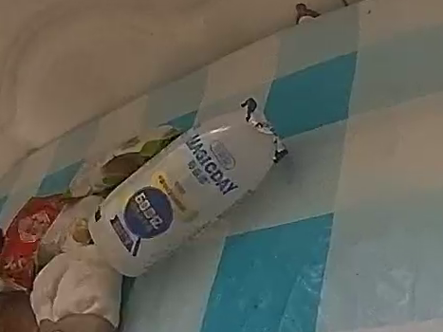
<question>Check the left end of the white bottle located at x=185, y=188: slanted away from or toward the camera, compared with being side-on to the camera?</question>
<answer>away from the camera</answer>
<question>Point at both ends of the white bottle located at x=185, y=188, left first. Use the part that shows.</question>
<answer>x=103, y=259 and x=269, y=119</answer>
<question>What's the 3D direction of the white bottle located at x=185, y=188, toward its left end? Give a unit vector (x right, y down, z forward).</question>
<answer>[-0.77, 0.63, 0.10]</answer>
